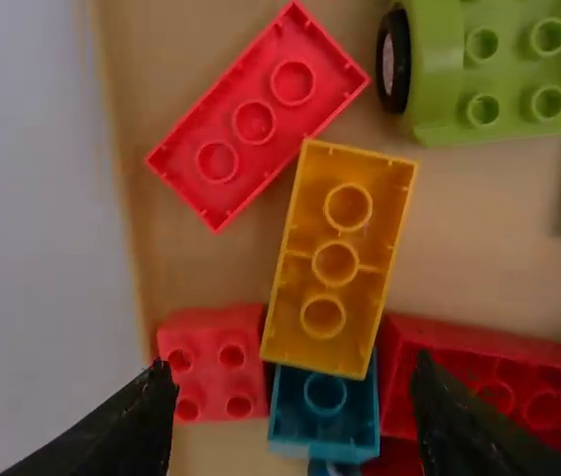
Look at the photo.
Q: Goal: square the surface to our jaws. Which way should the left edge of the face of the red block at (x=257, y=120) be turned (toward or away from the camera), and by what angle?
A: turn it 5 degrees toward the camera
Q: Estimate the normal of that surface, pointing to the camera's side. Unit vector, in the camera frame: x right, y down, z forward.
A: (-0.10, 0.17, -0.98)
